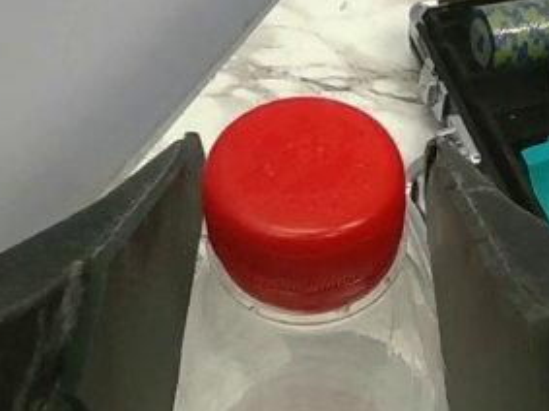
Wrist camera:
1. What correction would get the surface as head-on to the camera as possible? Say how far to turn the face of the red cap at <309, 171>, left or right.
turn it 3 deg right
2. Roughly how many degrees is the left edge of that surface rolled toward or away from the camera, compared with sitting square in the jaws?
0 deg
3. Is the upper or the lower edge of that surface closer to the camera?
lower
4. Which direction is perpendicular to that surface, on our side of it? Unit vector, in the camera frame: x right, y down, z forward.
(-0.07, -0.68, -0.73)
